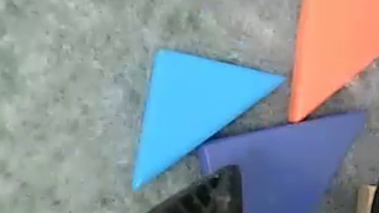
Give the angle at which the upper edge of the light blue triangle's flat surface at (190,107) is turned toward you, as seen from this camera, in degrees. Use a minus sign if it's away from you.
0
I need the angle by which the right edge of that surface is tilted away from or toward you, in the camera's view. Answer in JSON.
{"direction": "away", "degrees": 8}
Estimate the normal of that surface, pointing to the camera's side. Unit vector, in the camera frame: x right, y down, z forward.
[0.13, 0.00, -0.99]
